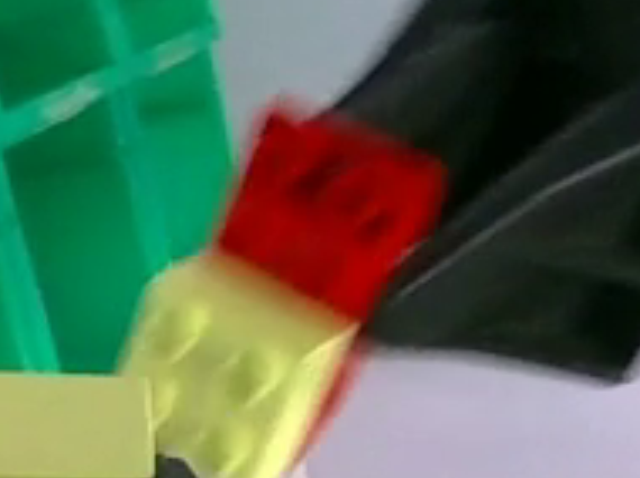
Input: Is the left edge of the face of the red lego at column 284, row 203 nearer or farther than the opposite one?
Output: farther
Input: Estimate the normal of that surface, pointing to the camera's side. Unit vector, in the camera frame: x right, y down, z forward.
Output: x=-0.27, y=-0.17, z=-0.95
